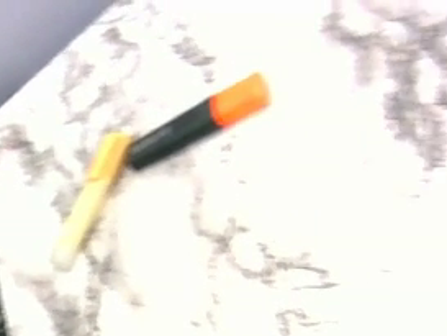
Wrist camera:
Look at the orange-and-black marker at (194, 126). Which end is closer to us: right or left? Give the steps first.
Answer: Ends: left (126, 160); right (268, 88)
Axis, right to left (right, down, forward): x=-0.89, y=0.37, z=0.27
Result: the right end
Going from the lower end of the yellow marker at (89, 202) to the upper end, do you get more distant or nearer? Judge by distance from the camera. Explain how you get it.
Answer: Ends: upper (122, 132); lower (58, 268)
Axis, lower to upper (right, down, forward): x=0.38, y=-0.86, z=0.35
Result: more distant
